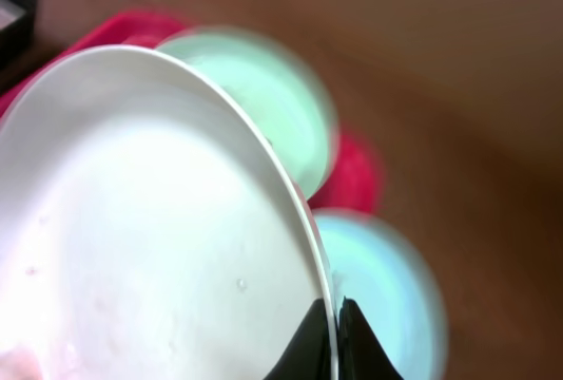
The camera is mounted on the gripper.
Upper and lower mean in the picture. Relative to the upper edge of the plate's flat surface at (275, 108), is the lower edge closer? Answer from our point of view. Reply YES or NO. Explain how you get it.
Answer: Normal (right, down, forward): [0.38, -0.35, -0.86]
Result: YES
